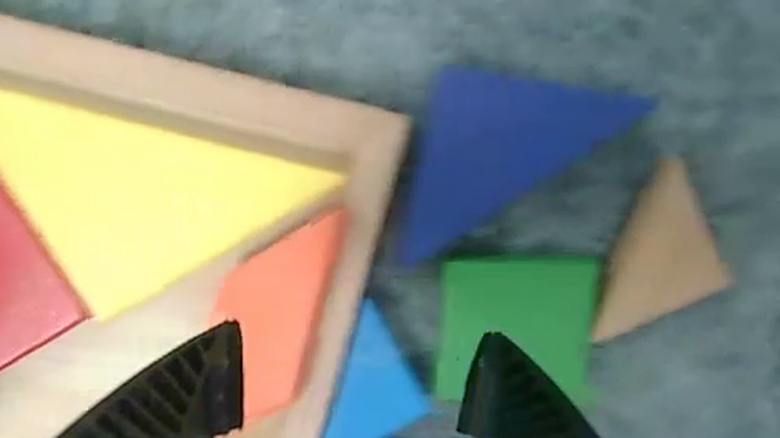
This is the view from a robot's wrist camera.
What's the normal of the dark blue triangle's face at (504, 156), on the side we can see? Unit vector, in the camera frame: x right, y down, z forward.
x=0.10, y=0.17, z=-0.98
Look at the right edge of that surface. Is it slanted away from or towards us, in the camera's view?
Away.
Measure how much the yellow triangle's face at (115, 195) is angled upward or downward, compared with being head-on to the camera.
8 deg down.
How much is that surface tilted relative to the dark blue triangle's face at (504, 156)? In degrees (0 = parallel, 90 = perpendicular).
2 deg.
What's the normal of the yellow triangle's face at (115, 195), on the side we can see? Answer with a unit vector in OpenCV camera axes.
x=0.07, y=0.17, z=-0.98
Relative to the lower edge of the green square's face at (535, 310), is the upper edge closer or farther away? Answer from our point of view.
Closer.
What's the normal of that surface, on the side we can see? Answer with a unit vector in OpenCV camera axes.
x=0.04, y=0.21, z=-0.98
